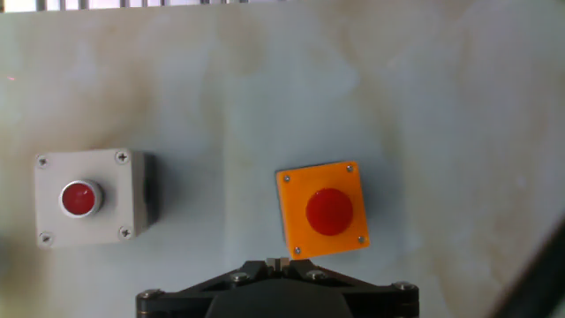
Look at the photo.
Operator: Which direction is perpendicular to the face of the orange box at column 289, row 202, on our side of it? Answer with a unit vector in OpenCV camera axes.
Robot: x=0.05, y=-0.13, z=-0.99
